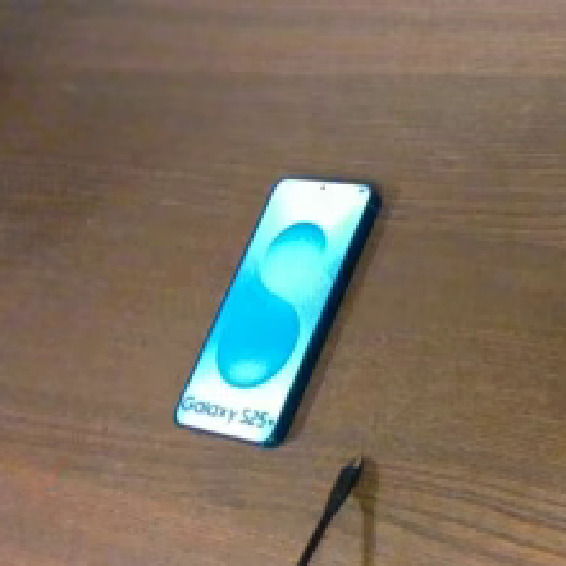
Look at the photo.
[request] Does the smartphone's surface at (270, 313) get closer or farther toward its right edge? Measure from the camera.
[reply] Closer
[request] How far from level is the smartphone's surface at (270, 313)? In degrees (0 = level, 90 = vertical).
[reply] 1 deg
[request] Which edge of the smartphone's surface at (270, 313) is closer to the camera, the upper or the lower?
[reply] Lower
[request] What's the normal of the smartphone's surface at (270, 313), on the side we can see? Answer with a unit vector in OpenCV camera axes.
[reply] x=-0.64, y=-0.45, z=-0.62
